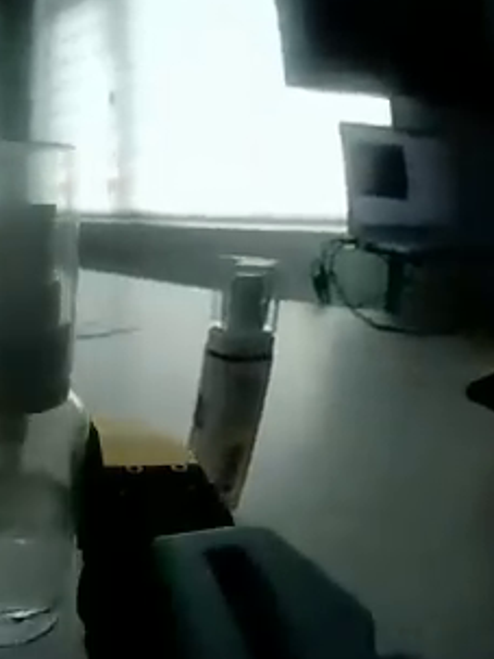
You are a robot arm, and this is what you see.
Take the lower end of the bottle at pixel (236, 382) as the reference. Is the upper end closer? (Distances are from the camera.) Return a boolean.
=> True
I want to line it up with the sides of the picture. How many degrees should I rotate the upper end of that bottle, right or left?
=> Turn it left by 9°
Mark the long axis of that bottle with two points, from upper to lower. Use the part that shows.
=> (248, 257) and (210, 505)
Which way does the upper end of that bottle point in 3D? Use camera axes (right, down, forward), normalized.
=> (0.08, -0.99, -0.12)
